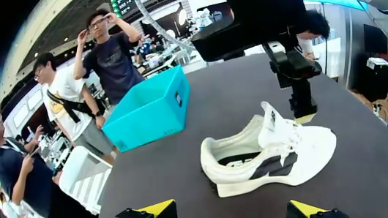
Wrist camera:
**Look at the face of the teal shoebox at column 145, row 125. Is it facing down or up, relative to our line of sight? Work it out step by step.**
Normal (right, down, forward): x=-0.02, y=0.53, z=-0.85
Result: down

